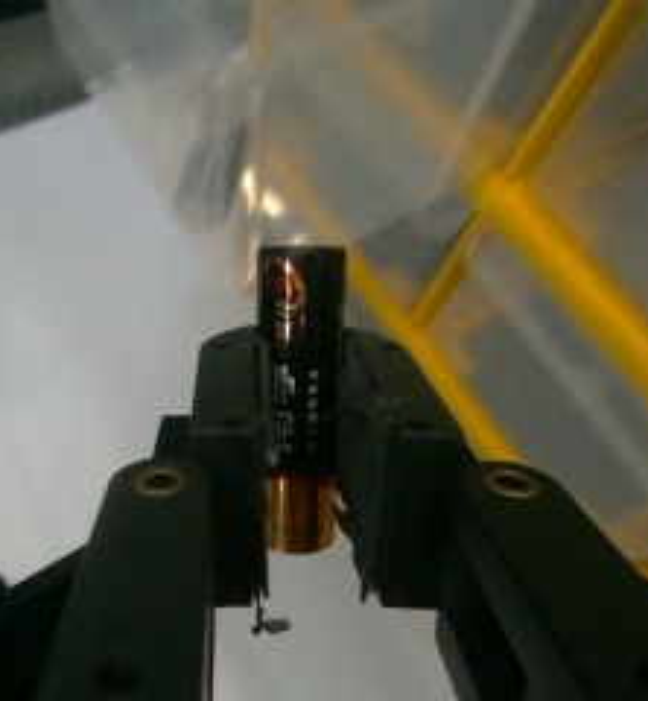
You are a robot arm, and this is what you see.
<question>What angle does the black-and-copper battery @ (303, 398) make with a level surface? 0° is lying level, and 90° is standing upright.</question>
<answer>35 degrees</answer>
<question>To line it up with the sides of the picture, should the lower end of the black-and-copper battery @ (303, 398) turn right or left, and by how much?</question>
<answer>0 degrees</answer>
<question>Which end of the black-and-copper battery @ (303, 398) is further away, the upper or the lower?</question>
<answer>Lower</answer>
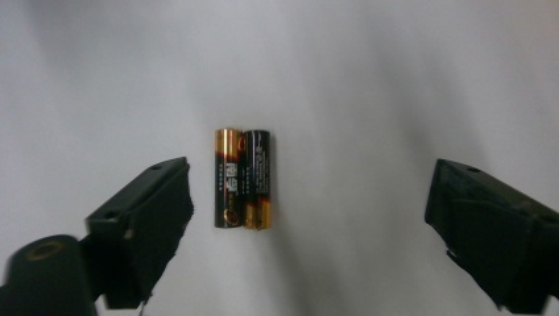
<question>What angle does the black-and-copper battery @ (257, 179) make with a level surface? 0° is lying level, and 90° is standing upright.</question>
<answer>0 degrees</answer>
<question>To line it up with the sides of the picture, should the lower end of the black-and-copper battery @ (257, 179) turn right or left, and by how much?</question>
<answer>Turn it 1 degree left</answer>
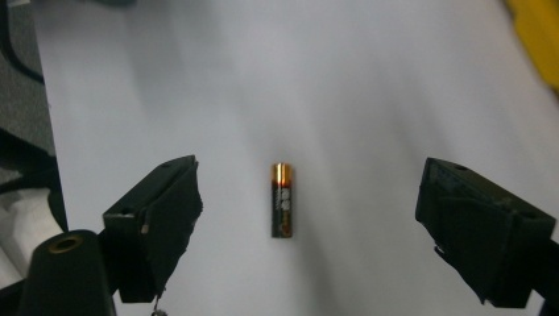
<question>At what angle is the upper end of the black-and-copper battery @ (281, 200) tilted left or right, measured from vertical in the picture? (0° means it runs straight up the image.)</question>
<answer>1 degree left</answer>
